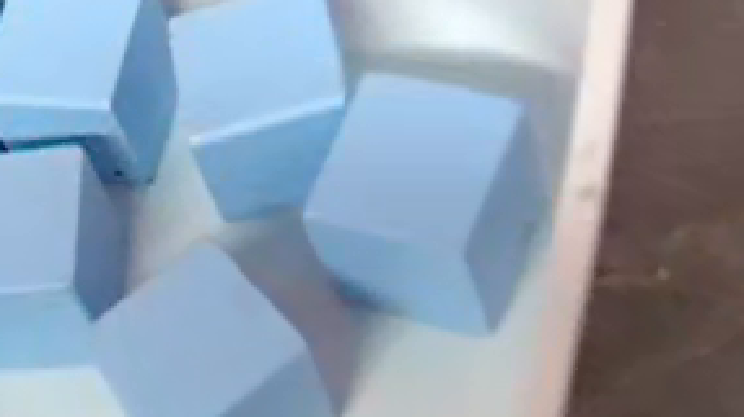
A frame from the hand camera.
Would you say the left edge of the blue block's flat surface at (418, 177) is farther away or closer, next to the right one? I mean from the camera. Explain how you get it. Normal (right, down, forward): (-0.24, -0.49, -0.84)
Result: Farther away
